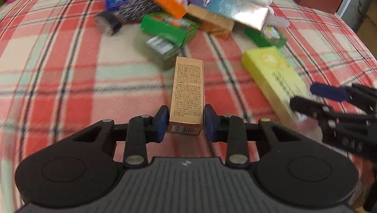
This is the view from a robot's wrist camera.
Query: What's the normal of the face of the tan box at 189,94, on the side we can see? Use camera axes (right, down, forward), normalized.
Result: x=0.11, y=-0.49, z=-0.86
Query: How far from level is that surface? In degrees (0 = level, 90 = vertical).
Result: 3 degrees
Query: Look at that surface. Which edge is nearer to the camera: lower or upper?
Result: the lower edge
